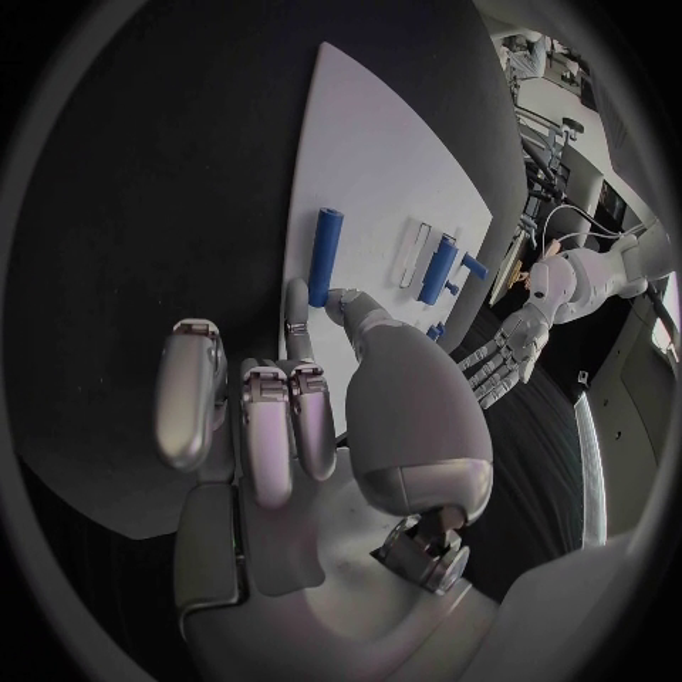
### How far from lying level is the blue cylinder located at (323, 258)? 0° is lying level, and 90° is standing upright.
2 deg

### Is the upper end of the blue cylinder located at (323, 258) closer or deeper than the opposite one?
closer

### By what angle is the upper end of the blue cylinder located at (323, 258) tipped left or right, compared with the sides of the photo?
10 deg right

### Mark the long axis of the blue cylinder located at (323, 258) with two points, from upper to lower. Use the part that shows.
(332, 209) and (315, 306)

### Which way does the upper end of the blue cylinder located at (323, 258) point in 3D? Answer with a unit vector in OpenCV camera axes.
[0.25, -0.73, -0.63]

